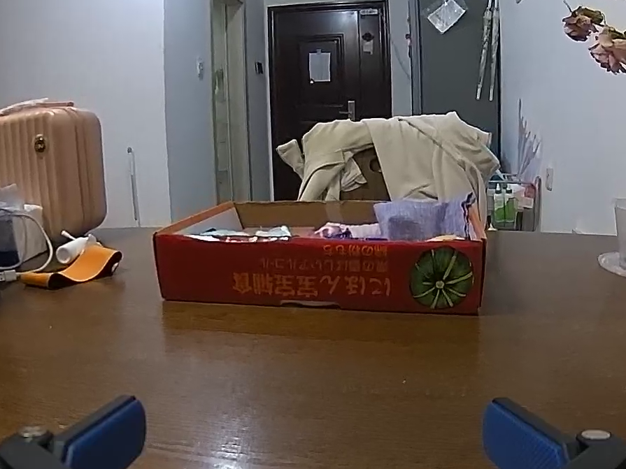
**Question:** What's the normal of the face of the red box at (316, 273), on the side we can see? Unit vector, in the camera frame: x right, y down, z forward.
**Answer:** [-0.22, 0.26, -0.94]

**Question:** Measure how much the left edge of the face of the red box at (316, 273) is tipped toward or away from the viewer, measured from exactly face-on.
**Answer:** 13° away

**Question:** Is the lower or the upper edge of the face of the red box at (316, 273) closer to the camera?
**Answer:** upper

